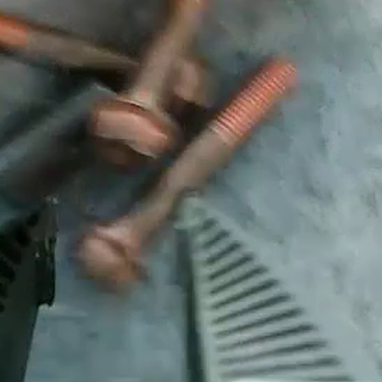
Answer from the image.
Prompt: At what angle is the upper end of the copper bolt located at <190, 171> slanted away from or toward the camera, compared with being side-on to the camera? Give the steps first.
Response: Ends: upper <291, 63>; lower <90, 277>
Axis, lower to upper (right, down, forward): x=0.63, y=-0.68, z=0.38
Result: 25 deg away

